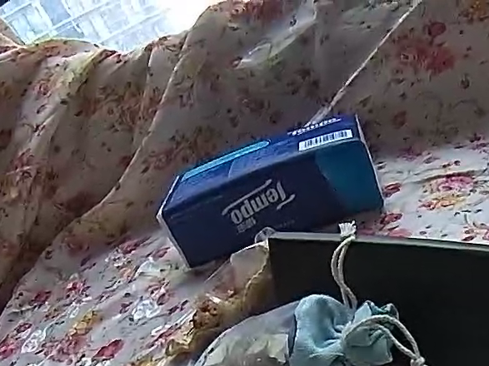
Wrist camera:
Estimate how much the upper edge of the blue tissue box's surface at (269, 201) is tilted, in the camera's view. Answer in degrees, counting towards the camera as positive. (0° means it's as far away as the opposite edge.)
20

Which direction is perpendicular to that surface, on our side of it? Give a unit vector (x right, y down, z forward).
(-0.08, 0.32, -0.95)

